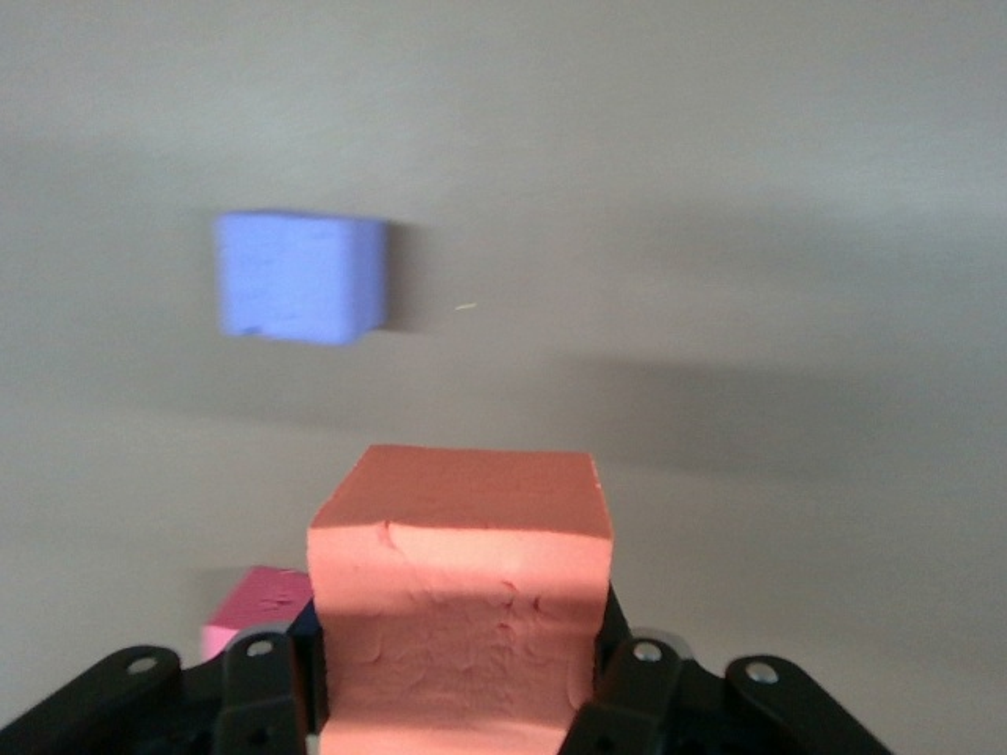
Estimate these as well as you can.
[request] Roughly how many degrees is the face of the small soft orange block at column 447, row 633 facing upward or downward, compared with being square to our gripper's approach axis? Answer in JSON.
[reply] {"direction": "down", "degrees": 6}
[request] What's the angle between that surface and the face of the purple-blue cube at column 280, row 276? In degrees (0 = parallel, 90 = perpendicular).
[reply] 9 deg
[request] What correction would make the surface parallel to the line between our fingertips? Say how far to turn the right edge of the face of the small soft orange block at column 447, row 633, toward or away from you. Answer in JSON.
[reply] {"turn": "toward", "degrees": 1}
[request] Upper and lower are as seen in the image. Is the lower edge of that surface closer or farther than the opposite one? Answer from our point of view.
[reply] Farther
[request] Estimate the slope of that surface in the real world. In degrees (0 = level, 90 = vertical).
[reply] 9 deg
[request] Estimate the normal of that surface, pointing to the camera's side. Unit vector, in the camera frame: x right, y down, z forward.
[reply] x=0.01, y=0.18, z=-0.98
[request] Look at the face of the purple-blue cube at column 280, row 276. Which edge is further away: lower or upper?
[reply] Lower
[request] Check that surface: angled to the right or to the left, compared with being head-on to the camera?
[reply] Left
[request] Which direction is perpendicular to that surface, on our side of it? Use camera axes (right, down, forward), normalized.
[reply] x=-0.07, y=0.30, z=-0.95
